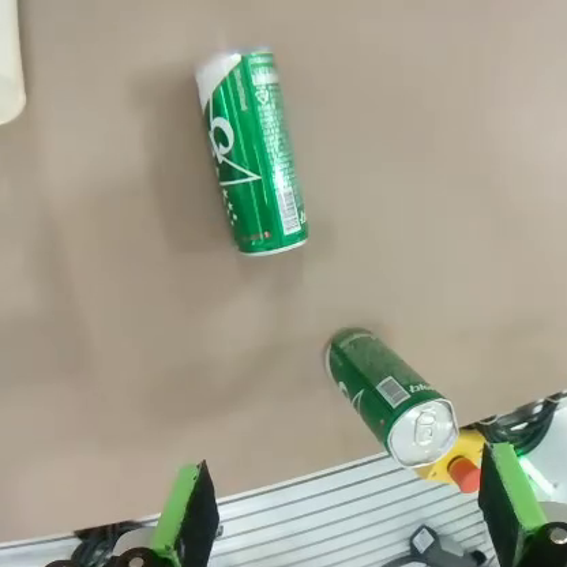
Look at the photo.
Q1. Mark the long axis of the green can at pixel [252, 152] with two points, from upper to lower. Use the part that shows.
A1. [234, 50] and [272, 253]

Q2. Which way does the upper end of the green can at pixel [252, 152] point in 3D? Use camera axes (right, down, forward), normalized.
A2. [-0.18, -0.92, -0.35]

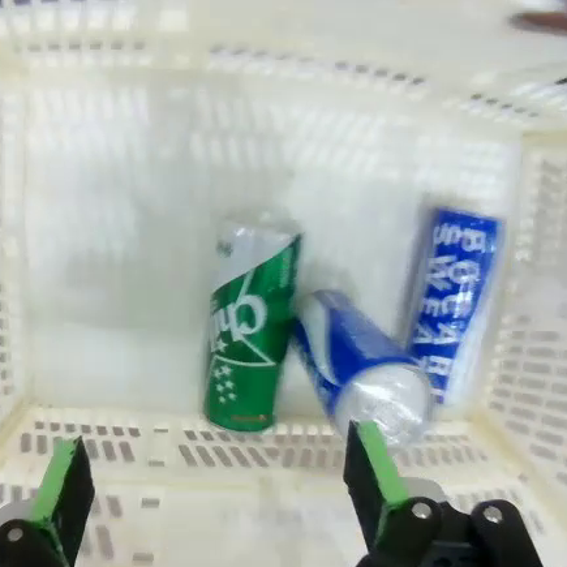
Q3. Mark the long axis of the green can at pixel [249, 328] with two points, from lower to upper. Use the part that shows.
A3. [232, 430] and [264, 225]

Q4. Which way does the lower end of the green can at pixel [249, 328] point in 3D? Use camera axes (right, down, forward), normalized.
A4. [-0.16, 0.95, 0.28]

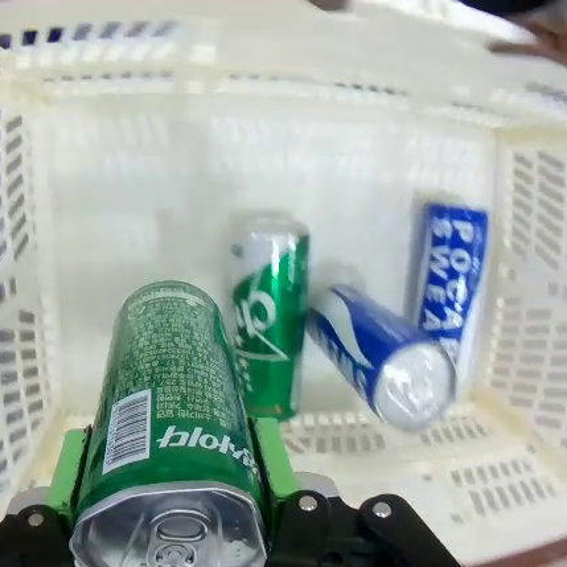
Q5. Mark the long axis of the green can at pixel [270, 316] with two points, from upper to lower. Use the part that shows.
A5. [270, 213] and [267, 419]

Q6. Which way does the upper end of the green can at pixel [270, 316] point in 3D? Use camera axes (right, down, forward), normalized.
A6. [0.02, -0.98, -0.20]

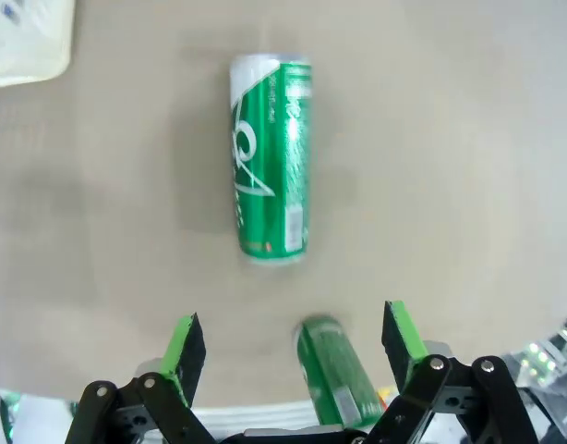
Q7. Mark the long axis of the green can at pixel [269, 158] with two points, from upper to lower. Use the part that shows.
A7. [267, 54] and [270, 261]

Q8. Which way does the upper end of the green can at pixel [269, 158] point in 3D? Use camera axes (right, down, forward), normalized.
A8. [0.00, -0.93, -0.36]

